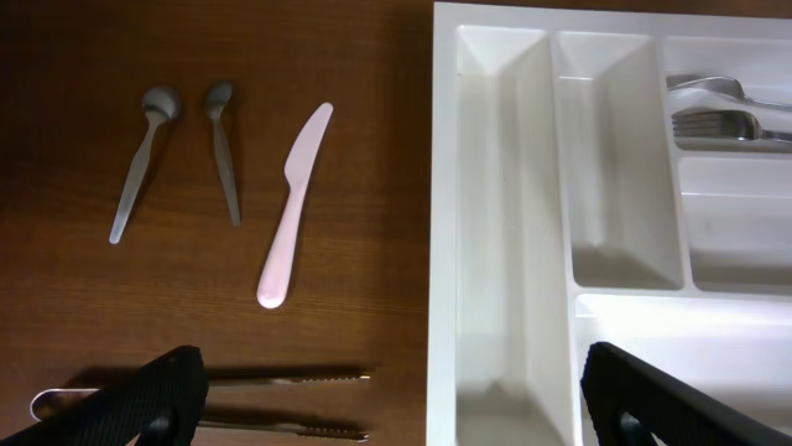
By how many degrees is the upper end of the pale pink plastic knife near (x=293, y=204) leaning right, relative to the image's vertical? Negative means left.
12
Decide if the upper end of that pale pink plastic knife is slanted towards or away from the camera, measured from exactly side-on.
away
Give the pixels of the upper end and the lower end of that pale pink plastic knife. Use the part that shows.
(x=316, y=99) and (x=270, y=308)
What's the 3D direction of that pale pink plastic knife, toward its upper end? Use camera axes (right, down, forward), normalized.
(0.14, -0.95, 0.27)
